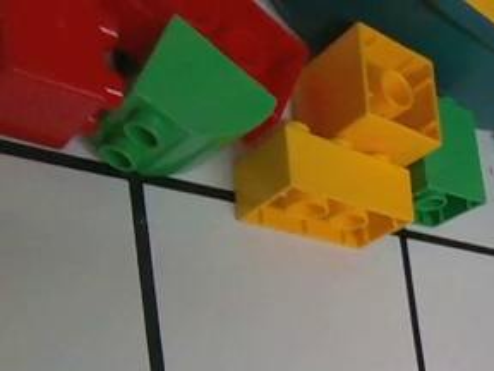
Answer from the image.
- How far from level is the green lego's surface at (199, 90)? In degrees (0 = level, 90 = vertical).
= 4 deg.
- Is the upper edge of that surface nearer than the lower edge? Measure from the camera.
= No.
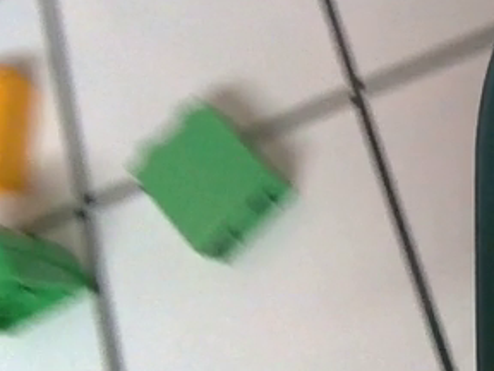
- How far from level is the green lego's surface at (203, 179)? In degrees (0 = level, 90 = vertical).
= 1 deg.
